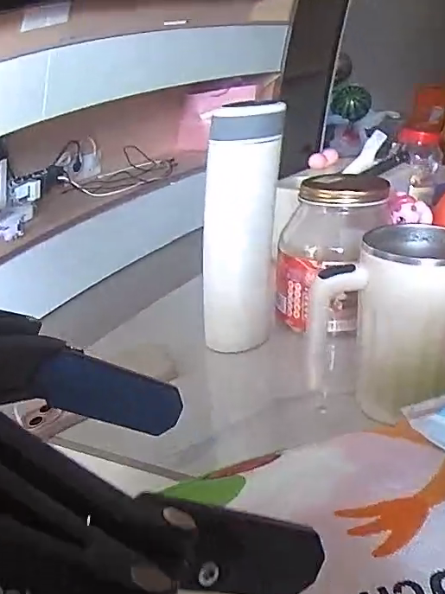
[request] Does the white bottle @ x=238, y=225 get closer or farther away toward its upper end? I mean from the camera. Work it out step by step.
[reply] Ends: upper x=250, y=101; lower x=237, y=352
Axis, lower to upper (right, down, forward): (-0.07, -0.92, -0.38)
Result: Closer
